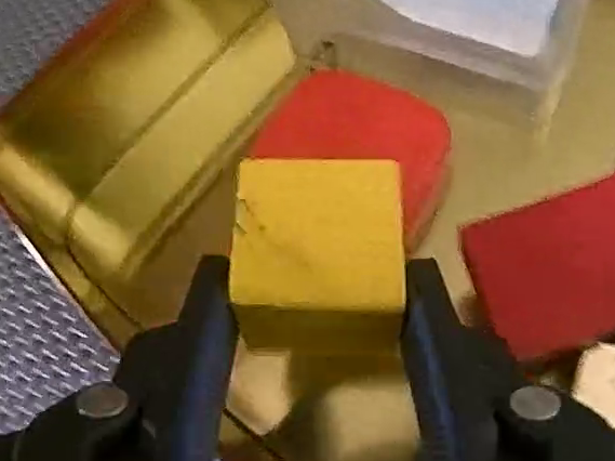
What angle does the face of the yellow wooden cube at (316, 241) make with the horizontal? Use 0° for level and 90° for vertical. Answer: 10°
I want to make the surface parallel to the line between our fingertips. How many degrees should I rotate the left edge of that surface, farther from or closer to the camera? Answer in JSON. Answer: {"turn": "closer", "degrees": 3}
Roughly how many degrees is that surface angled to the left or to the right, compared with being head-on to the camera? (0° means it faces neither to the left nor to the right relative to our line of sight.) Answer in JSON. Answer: {"direction": "left", "degrees": 3}
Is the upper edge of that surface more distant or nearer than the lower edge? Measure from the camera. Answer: more distant
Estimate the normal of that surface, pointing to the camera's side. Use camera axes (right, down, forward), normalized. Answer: (-0.06, -0.43, -0.90)
